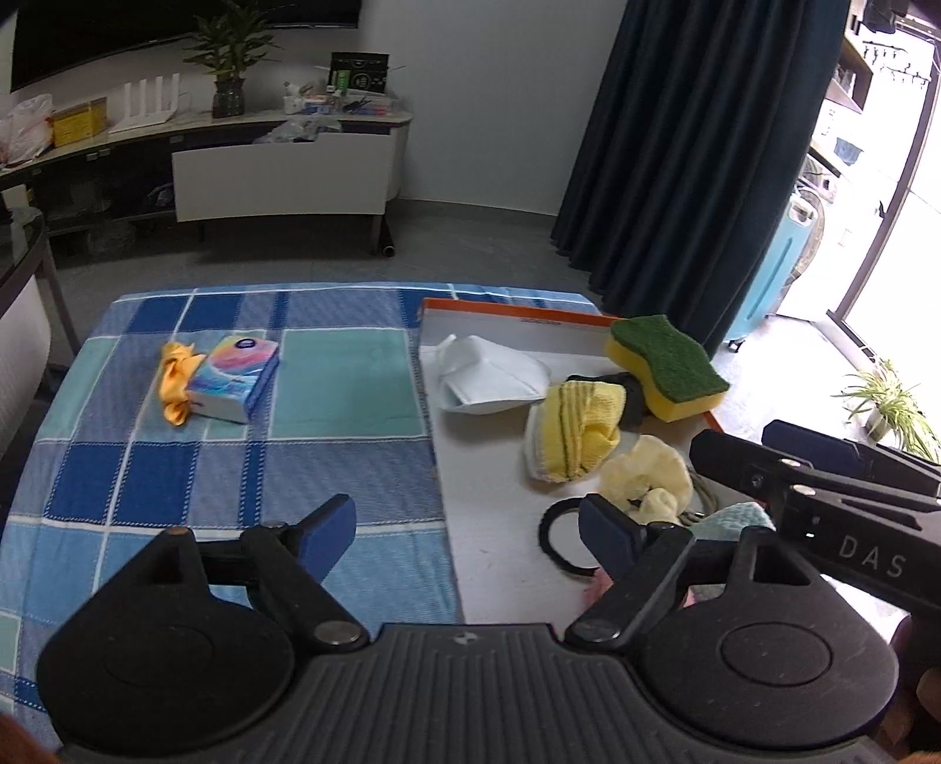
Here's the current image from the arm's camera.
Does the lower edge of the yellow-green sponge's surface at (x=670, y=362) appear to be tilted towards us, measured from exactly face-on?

Yes.

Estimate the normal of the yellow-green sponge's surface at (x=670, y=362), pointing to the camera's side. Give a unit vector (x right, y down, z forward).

x=0.04, y=-0.72, z=-0.69

